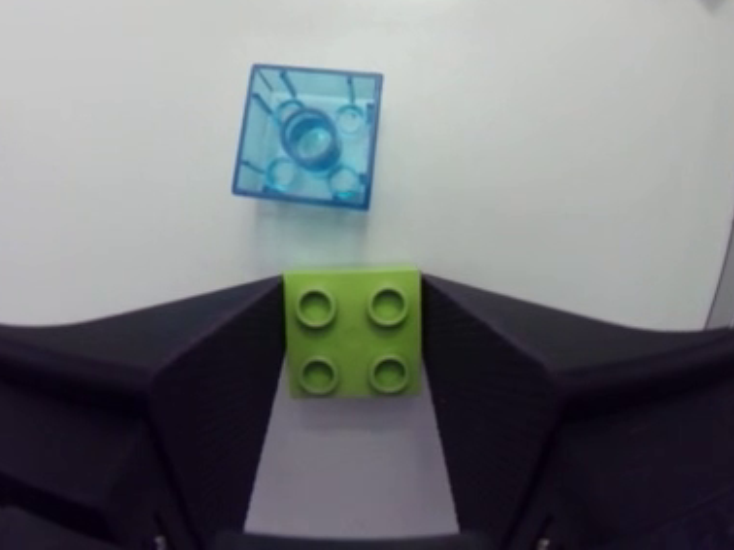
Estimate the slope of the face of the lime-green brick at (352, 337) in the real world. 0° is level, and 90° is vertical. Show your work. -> Normal (right, down, forward): x=0.03, y=0.15, z=-0.99
Up: x=-0.01, y=0.10, z=-1.00
Result: 4 deg
